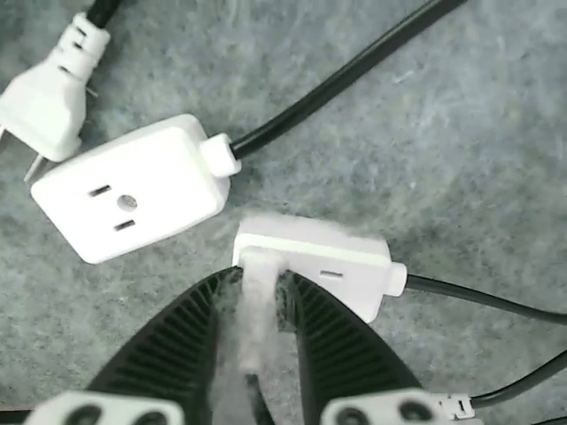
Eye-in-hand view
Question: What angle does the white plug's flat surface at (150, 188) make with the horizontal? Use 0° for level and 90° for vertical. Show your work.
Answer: Normal (right, down, forward): (-0.08, 0.48, -0.87)
Up: (-0.09, 0.50, -0.86)
Result: 1°

